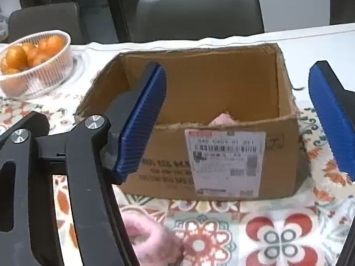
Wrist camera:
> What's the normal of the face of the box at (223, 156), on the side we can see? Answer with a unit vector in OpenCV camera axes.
x=-0.19, y=0.74, z=-0.65
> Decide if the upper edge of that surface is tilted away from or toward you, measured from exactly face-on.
toward
